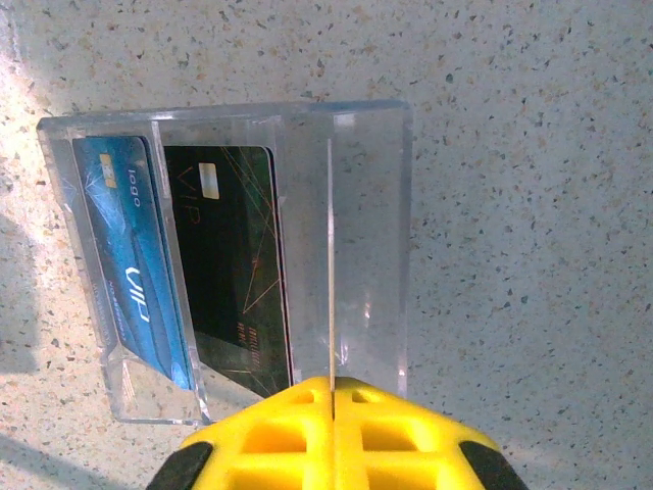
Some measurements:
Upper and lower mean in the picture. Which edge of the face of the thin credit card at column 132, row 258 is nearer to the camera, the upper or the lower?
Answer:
Upper
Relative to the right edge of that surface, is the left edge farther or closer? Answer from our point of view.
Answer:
Farther
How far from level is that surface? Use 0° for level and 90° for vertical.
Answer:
45°
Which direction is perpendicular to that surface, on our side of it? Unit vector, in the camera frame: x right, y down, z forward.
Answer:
x=-0.64, y=0.27, z=-0.72
